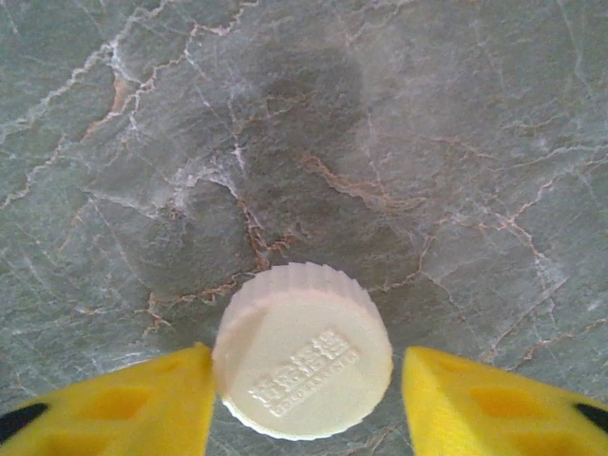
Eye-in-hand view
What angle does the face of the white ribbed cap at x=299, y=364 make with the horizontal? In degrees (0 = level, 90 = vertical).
2°

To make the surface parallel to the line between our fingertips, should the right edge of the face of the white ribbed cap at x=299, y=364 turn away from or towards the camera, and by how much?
0°

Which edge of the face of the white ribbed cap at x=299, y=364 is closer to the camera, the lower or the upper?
The upper edge

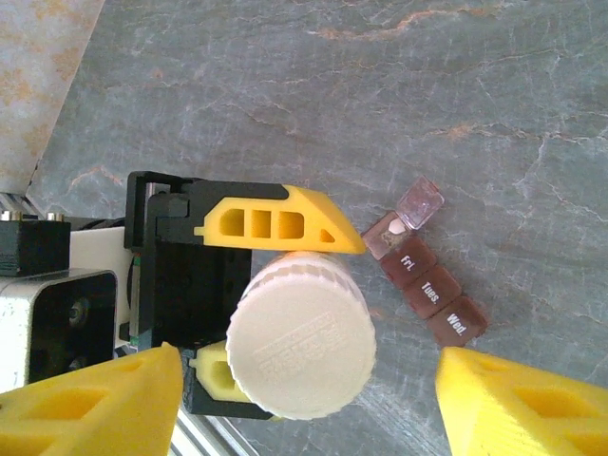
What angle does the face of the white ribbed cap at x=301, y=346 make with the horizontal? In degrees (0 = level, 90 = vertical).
24°

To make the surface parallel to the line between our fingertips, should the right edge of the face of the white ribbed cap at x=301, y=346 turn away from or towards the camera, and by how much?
Turn it 4° away from the camera

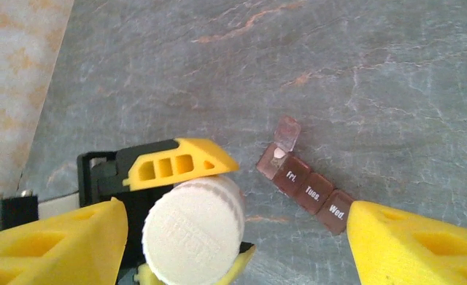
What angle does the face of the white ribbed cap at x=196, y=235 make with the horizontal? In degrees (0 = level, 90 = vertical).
29°

